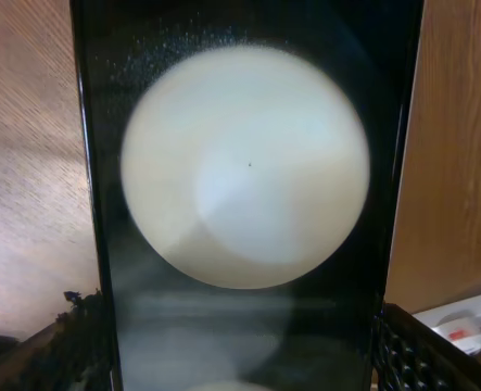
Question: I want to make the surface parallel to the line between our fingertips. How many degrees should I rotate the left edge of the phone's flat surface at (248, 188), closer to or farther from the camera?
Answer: Turn it 1 deg farther from the camera.

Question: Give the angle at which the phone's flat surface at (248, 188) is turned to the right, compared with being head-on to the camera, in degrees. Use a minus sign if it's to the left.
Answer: 0

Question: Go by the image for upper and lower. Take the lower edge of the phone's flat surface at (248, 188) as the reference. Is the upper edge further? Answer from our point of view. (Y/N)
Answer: N

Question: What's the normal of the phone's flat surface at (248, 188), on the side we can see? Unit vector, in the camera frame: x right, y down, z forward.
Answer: (-0.02, 0.29, -0.96)

